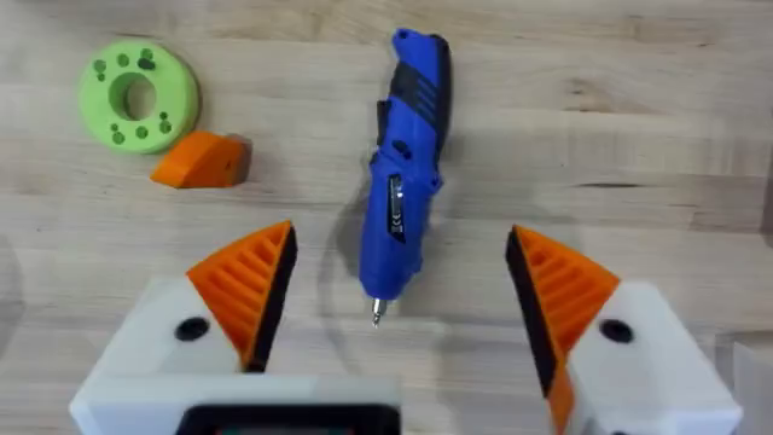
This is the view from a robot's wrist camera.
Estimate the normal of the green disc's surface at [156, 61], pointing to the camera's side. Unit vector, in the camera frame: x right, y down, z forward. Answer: [-0.03, 0.08, -1.00]
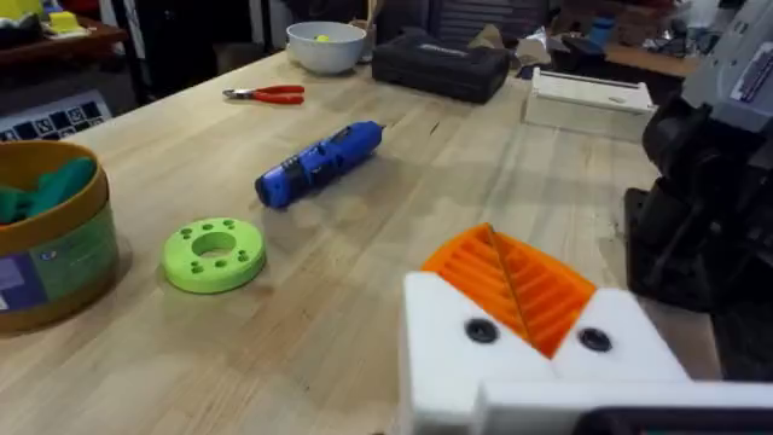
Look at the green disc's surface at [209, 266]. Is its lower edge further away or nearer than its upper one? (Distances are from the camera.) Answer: nearer
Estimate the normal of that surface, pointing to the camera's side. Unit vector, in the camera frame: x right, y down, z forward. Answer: [0.09, -0.81, -0.58]
